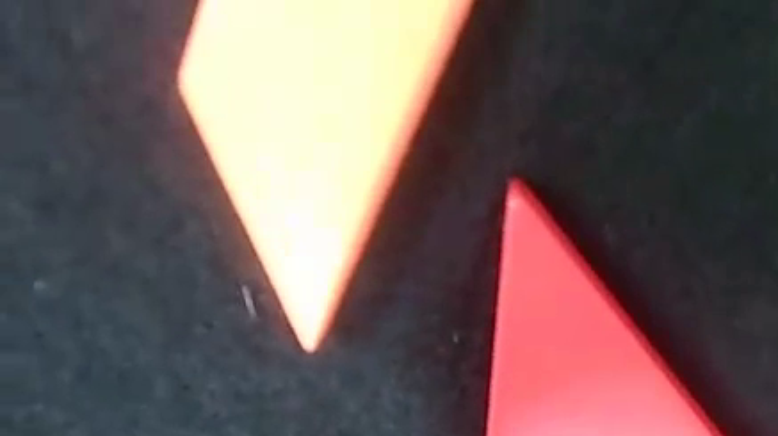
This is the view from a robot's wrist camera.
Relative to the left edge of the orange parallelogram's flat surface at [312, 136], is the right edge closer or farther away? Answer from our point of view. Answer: closer
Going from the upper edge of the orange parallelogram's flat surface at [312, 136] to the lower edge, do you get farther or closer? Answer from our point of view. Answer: farther
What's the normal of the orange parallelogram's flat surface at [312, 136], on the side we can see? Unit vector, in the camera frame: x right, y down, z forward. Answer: (-0.25, 0.24, -0.94)
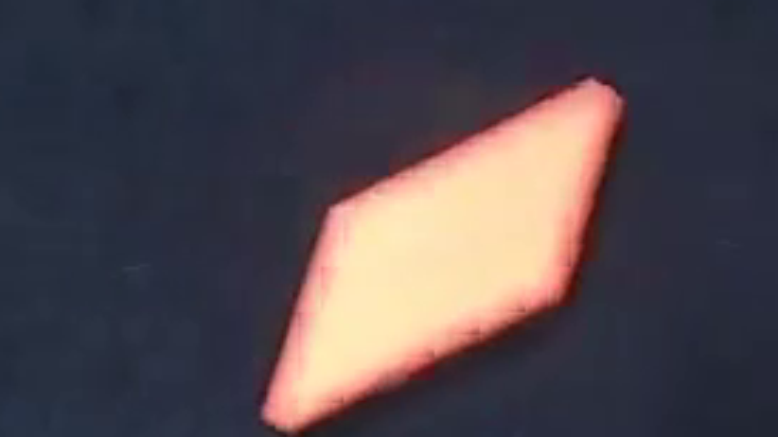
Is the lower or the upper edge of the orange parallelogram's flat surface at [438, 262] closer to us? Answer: the lower edge
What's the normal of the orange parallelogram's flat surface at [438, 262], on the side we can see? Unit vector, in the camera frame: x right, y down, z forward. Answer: (-0.08, -0.24, -0.97)
